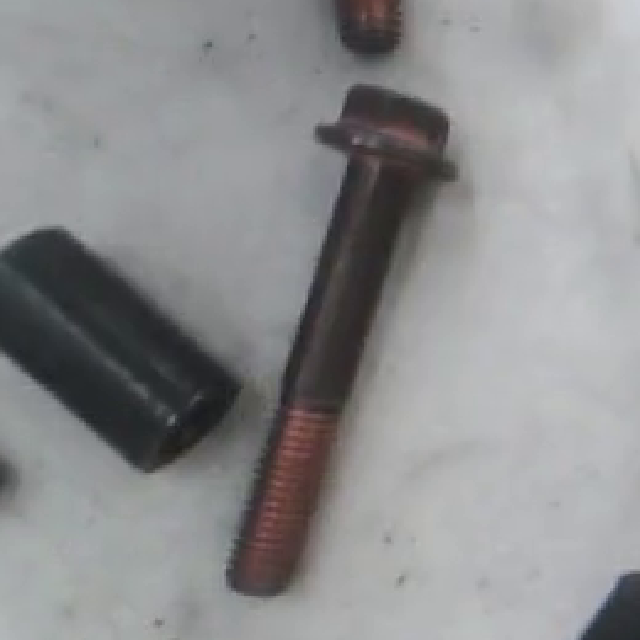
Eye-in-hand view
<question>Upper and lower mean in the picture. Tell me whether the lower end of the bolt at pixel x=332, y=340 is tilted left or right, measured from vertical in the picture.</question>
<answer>left</answer>
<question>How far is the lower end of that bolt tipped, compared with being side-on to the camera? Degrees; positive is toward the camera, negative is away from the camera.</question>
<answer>-6</answer>
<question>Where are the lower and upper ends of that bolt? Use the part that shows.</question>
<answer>x=254, y=596 and x=404, y=96</answer>
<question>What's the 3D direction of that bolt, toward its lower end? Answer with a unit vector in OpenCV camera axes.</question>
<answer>x=-0.27, y=0.96, z=0.09</answer>
